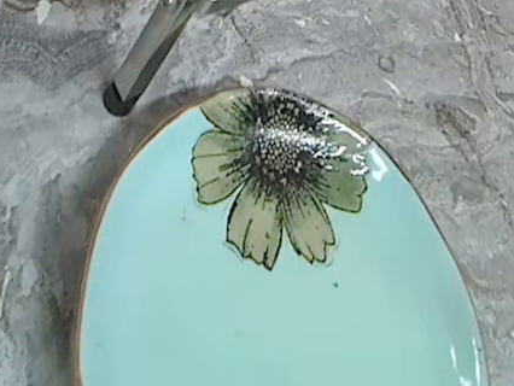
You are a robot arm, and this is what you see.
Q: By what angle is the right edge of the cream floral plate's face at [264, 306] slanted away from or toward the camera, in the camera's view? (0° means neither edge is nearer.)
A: 30 degrees away
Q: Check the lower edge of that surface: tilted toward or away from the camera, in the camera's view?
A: toward
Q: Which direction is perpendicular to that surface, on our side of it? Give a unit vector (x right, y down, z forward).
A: [0.49, -0.30, -0.82]
